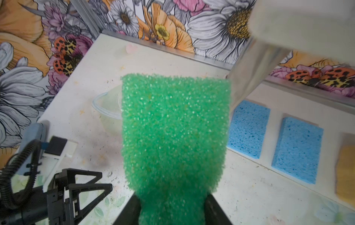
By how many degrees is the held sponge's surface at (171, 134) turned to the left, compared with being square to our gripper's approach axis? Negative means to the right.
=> 2
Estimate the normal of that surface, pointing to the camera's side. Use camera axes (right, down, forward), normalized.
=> x=0.02, y=-0.01, z=-1.00
